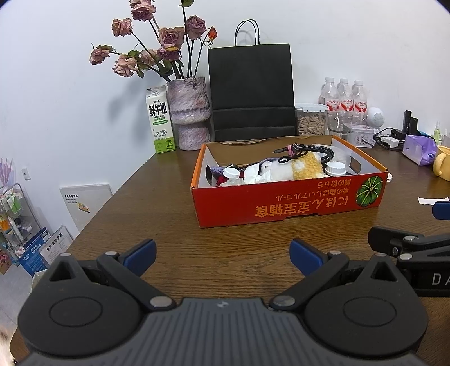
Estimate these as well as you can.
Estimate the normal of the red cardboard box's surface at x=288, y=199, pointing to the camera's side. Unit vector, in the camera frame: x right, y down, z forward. [0.01, 0.50, -0.87]
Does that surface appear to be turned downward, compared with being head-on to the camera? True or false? true
